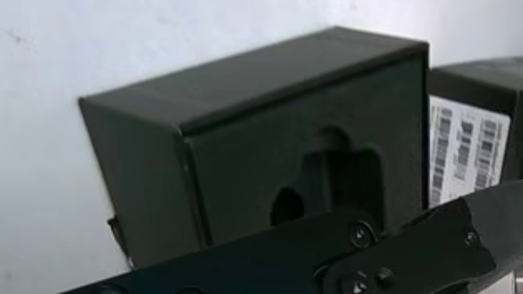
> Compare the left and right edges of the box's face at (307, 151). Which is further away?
the right edge
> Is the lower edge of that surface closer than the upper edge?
no
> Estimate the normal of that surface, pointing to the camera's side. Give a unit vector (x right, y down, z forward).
(0.64, 0.17, -0.75)
